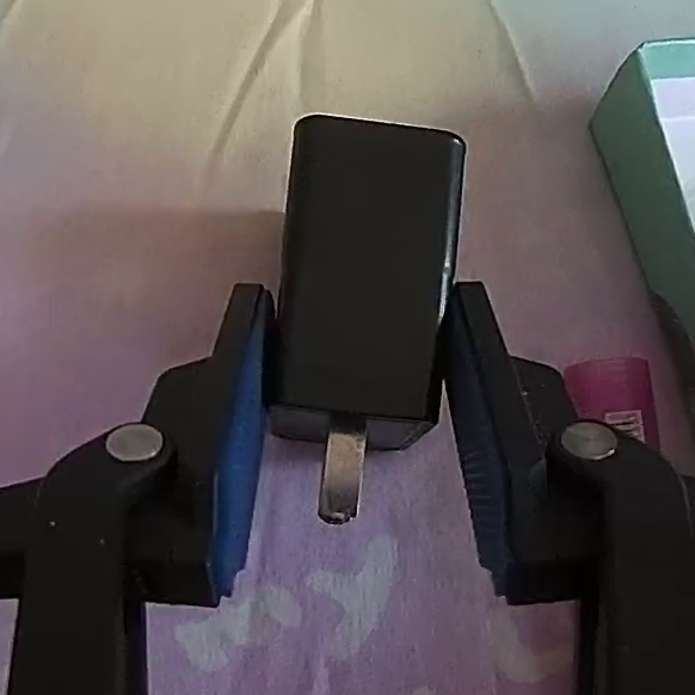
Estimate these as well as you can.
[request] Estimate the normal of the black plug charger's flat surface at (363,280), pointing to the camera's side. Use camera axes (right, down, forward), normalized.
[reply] (0.12, -0.17, -0.98)
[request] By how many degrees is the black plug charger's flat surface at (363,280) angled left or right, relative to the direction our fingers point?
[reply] 9° right
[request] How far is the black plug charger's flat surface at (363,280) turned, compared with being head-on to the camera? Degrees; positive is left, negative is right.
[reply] -8
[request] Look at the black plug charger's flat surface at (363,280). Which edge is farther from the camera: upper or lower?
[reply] upper
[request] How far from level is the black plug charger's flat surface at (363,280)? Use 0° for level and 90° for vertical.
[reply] 8°
